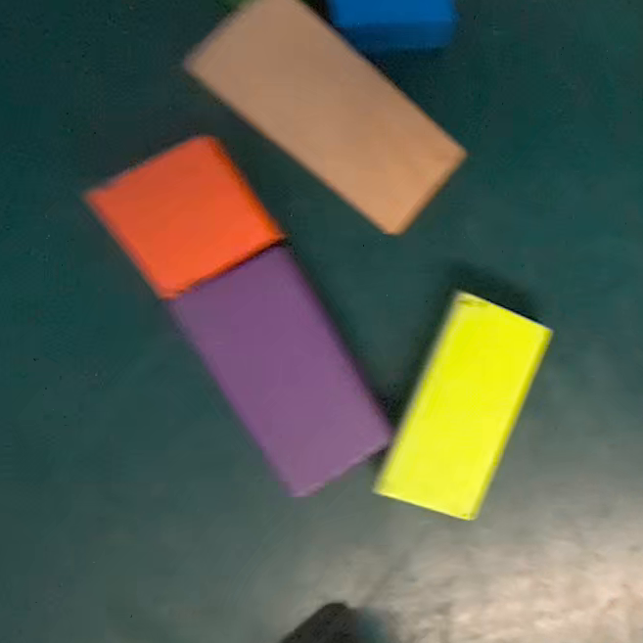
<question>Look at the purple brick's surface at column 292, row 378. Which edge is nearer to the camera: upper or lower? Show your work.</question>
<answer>Normal (right, down, forward): [-0.09, 0.13, -0.99]
Result: upper</answer>
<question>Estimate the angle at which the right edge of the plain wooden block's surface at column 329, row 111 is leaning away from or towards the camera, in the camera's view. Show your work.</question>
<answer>Normal (right, down, forward): [-0.09, 0.17, -0.98]
Result: towards by 5 degrees</answer>
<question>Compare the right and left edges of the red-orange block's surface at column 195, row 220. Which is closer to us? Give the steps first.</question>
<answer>Normal (right, down, forward): [-0.10, 0.14, -0.98]
Result: right</answer>
